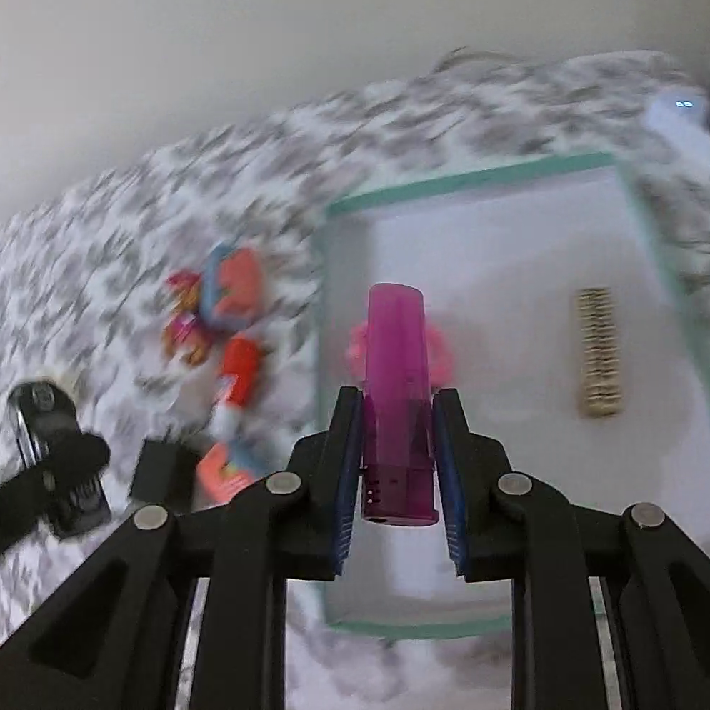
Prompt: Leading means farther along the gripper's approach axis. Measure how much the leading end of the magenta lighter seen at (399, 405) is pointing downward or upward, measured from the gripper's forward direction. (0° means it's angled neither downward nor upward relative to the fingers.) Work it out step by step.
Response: Ends: upper (401, 283); lower (396, 526)
Axis, lower to upper (right, down, forward): (0.06, -0.95, 0.30)
Fingers: (0.08, -0.41, 0.91)
Result: 48 deg upward

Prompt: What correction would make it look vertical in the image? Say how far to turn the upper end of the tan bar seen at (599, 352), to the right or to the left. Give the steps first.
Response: Ends: upper (594, 287); lower (601, 418)
Result: turn it 3 deg to the right

